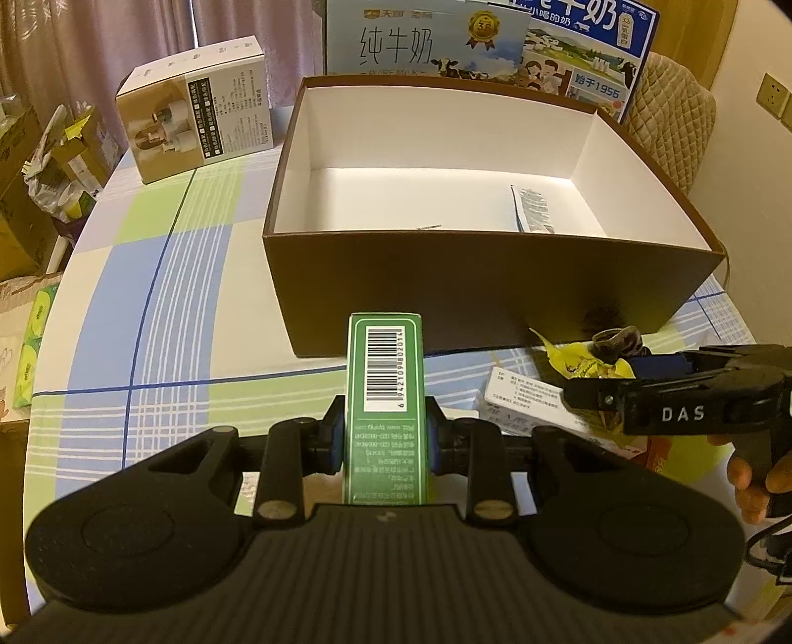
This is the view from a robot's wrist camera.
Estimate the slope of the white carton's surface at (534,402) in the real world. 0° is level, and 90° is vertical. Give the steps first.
Normal (right, down, forward): x=0.05, y=-0.56, z=-0.83
Up: x=0.08, y=-0.54, z=-0.84
Result: 2°
